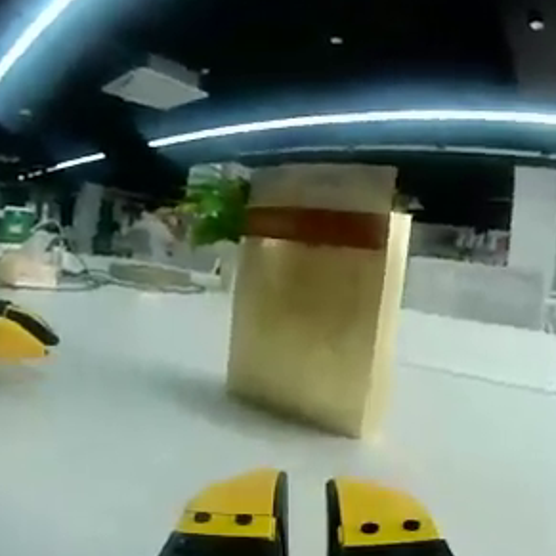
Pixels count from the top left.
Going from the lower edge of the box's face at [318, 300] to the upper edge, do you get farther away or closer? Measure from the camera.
Closer
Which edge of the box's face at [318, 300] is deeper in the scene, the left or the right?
Left
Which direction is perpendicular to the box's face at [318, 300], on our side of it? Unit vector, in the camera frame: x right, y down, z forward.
x=-0.56, y=0.08, z=-0.82
